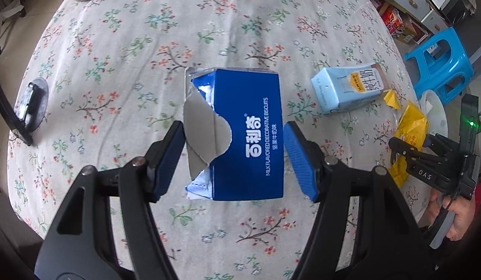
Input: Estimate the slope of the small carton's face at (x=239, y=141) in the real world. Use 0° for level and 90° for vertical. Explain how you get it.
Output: Normal (right, down, forward): (0.16, -0.12, -0.98)
Up: (0.19, -0.15, -0.97)
Result: 3 degrees
